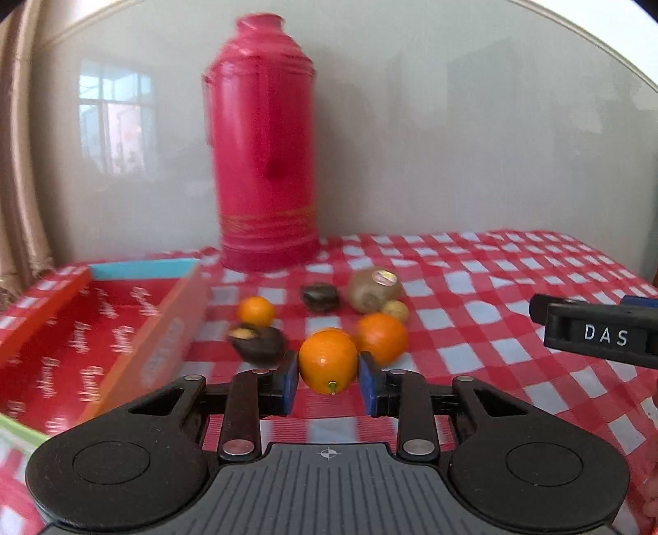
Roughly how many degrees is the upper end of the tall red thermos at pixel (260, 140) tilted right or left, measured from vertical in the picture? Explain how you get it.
Ends: upper (259, 12); lower (269, 271)
Result: 2 degrees left

